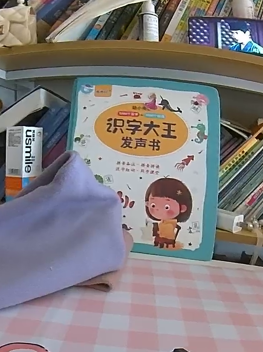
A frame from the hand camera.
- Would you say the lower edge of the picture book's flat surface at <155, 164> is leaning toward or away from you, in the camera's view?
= toward me
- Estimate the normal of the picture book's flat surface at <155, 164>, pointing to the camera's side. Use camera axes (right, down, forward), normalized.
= x=-0.05, y=-0.22, z=-0.98
